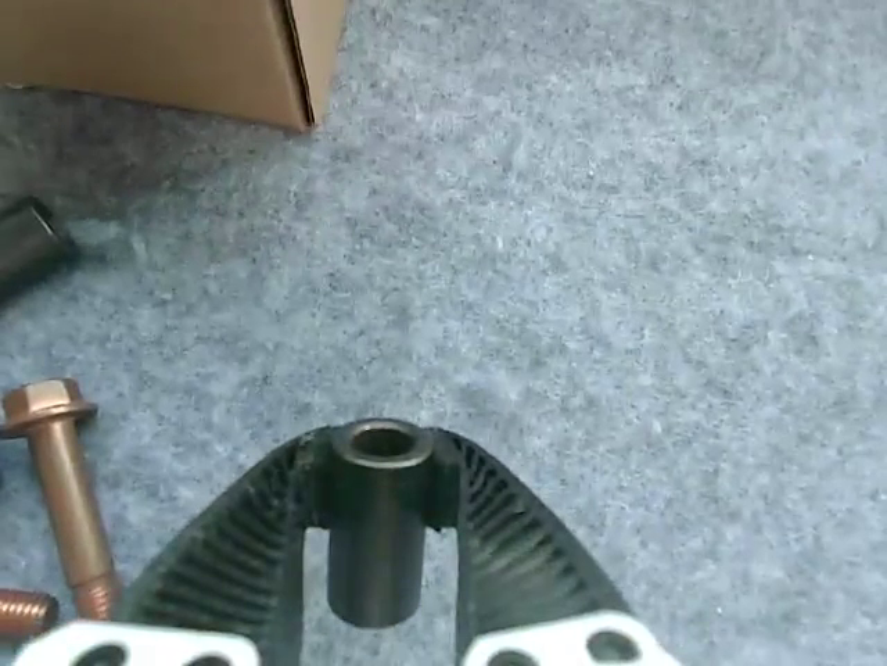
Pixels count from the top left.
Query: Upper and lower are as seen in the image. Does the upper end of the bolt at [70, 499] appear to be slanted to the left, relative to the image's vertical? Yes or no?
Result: Yes
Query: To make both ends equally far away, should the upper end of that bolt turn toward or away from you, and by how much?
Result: 0°
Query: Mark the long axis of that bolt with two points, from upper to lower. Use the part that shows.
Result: [37, 382] and [105, 620]
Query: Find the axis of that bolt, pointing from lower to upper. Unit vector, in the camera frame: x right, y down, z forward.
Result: [-0.32, -0.95, 0.06]
